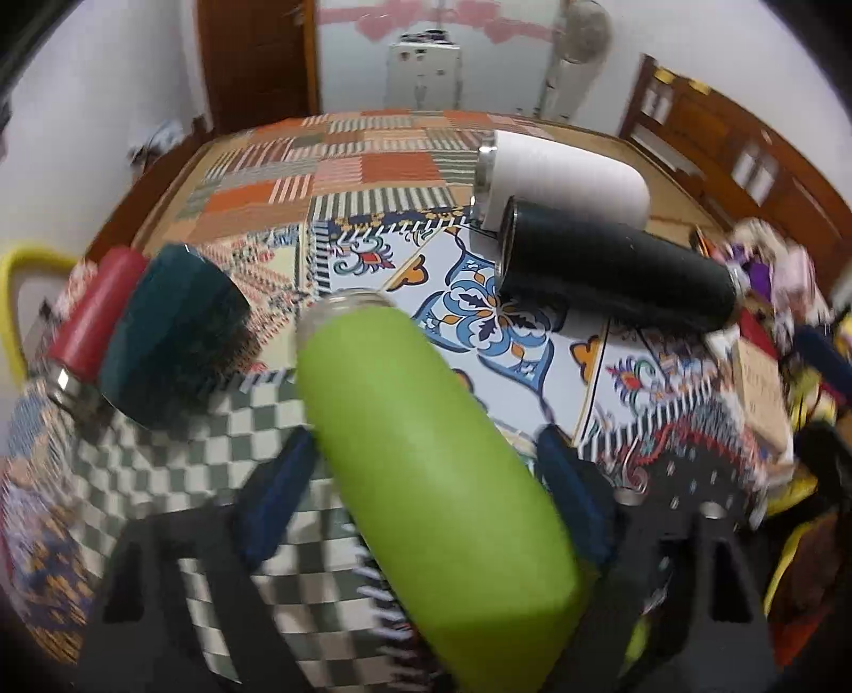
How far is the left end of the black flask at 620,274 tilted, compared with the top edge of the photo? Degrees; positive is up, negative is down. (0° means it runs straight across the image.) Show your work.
Ends: left 496,244; right 737,316
Result: 17
